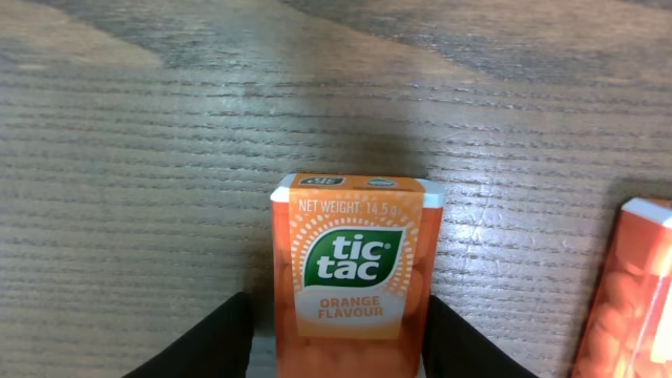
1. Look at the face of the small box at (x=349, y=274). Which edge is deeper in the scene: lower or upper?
Lower
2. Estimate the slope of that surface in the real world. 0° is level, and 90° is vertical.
0 deg
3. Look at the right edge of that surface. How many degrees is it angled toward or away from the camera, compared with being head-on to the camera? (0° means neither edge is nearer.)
2 deg away
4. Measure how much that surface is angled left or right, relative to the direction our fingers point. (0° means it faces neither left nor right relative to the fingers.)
3 deg right
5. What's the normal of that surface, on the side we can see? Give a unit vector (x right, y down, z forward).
[0.00, 0.23, -0.97]
